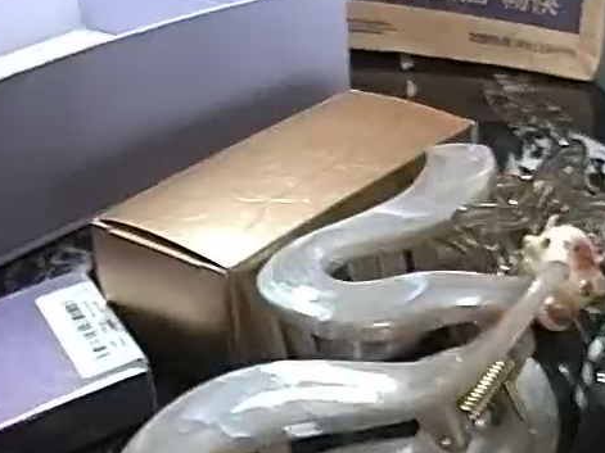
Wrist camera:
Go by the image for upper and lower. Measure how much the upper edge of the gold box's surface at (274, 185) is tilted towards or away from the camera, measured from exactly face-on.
63 deg away
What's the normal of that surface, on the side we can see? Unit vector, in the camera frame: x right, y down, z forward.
x=-0.04, y=-0.86, z=-0.50
